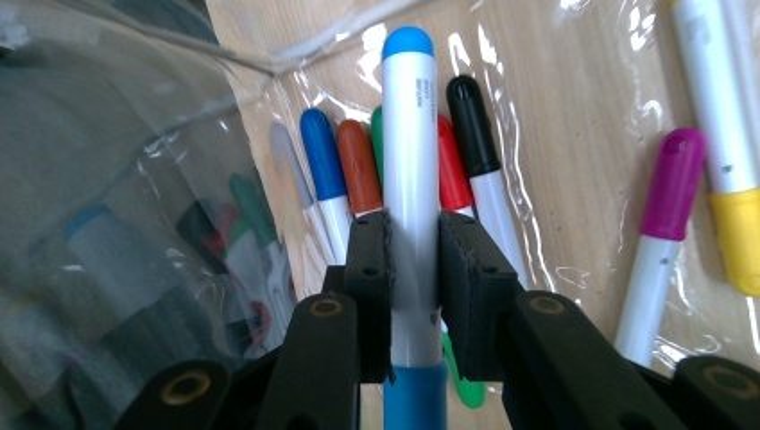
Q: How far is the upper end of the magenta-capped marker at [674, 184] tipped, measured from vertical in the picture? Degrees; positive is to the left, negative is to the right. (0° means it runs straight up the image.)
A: -15
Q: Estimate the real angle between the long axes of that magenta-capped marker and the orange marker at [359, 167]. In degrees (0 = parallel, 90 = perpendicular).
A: 23 degrees.
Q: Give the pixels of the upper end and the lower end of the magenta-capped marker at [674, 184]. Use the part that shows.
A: [688, 129] and [660, 237]
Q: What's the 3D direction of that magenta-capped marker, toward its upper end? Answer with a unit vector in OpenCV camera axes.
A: [0.17, -0.98, -0.12]
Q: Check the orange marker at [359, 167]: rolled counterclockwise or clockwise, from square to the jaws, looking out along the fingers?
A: CCW.
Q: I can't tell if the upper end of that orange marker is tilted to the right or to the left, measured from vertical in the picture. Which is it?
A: Left.
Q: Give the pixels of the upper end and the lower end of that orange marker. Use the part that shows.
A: [348, 120] and [369, 213]
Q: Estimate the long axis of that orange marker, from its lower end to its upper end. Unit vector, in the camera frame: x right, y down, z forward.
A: [-0.22, -0.97, -0.06]
